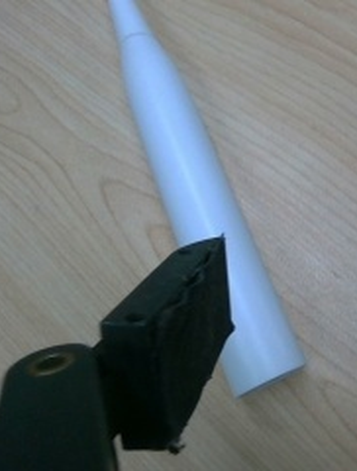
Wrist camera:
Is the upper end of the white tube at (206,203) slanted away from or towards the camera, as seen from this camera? away
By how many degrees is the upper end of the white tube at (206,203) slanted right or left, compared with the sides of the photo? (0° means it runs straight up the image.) 25° left
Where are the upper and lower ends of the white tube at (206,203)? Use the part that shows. (111,0) and (286,374)
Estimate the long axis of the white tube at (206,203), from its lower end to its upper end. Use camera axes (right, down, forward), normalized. (-0.34, -0.83, 0.43)
